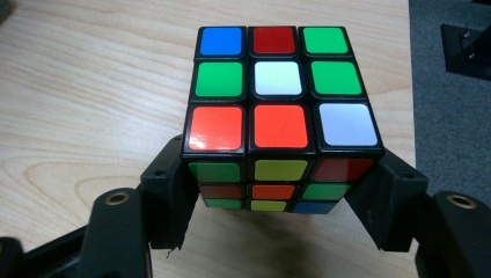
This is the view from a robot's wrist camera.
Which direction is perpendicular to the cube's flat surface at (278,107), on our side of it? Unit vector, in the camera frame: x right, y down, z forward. x=-0.02, y=-0.47, z=-0.88
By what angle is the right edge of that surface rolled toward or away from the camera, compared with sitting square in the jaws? toward by 2°
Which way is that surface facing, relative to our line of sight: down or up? up
